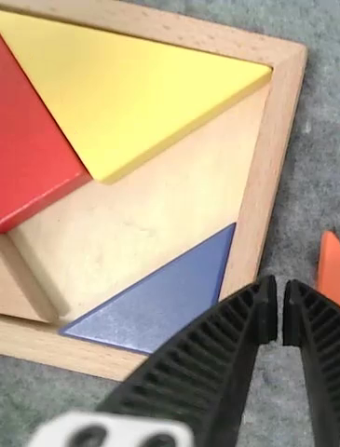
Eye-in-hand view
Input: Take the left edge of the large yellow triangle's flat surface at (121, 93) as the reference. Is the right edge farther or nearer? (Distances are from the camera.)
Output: Nearer
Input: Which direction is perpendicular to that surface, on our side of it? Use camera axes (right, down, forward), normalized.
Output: [-0.26, 0.00, -0.97]
